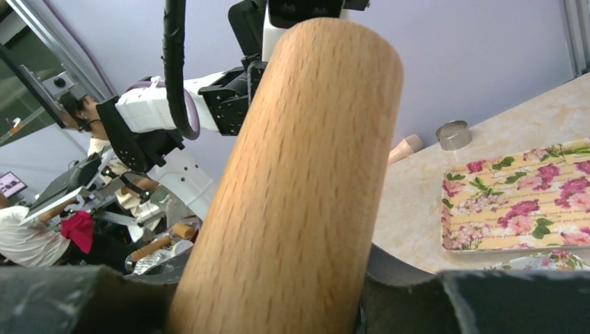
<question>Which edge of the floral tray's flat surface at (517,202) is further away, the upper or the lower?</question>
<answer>the upper edge</answer>
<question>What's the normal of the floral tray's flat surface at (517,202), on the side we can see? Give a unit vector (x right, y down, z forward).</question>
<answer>[-0.52, -0.76, -0.38]</answer>
